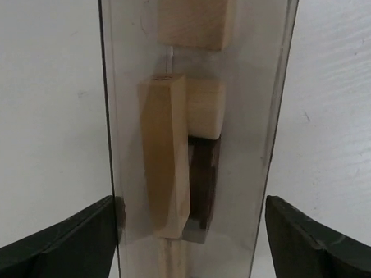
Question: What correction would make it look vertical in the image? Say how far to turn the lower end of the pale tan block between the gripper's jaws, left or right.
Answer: 0 degrees

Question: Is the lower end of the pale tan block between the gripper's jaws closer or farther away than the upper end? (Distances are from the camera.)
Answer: farther away

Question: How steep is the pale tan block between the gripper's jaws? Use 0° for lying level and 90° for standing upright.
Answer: 1 degree

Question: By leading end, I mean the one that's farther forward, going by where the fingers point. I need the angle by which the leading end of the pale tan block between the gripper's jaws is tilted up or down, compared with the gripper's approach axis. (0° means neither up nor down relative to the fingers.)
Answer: up by 67 degrees

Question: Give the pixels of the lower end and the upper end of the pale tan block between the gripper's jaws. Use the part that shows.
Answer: (165, 238) and (164, 74)

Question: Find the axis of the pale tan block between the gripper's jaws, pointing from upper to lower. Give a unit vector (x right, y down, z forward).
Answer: x=-0.03, y=0.92, z=0.40

